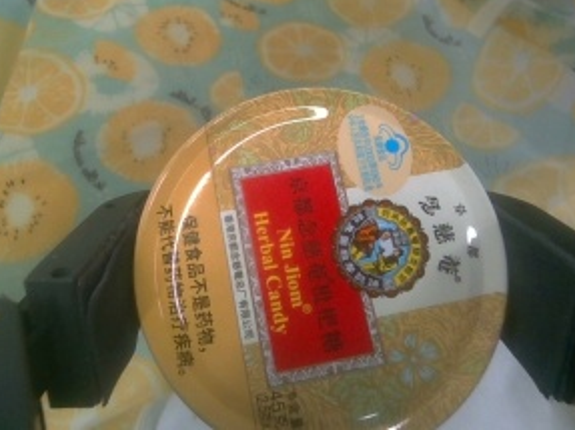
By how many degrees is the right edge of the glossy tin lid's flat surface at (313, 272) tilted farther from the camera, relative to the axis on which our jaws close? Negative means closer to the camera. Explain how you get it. Normal (right, down, forward): x=0.08, y=-0.14, z=-0.99
Line between the fingertips: x=1.00, y=0.00, z=0.04
Result: 2
